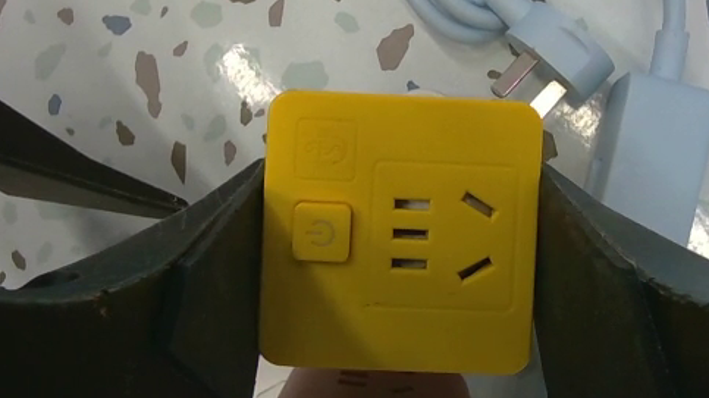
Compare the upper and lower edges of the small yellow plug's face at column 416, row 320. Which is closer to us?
Upper
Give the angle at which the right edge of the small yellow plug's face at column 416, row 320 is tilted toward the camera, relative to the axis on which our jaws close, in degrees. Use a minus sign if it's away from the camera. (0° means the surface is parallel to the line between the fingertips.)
0
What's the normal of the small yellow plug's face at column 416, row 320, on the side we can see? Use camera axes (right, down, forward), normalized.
x=-0.10, y=0.07, z=-0.99
